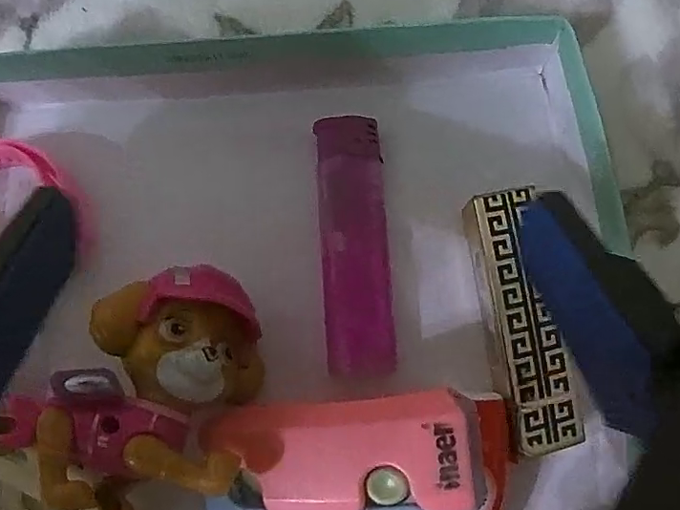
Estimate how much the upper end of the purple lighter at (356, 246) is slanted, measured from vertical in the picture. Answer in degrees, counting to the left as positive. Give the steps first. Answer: Ends: upper (348, 115); lower (362, 376)
Result: 3
